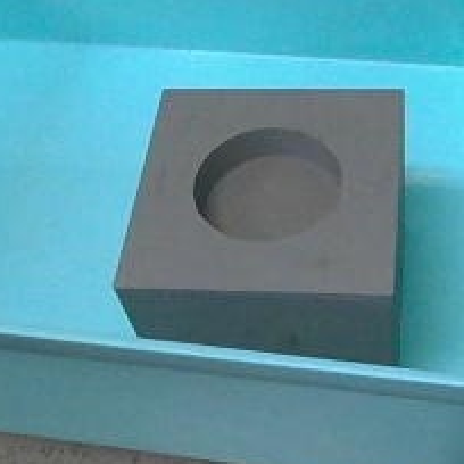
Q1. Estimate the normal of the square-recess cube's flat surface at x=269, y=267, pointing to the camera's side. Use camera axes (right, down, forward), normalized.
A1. x=-0.15, y=-0.63, z=-0.77

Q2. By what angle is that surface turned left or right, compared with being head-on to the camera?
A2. 8 degrees left

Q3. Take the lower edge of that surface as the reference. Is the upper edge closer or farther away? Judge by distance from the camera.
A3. farther away

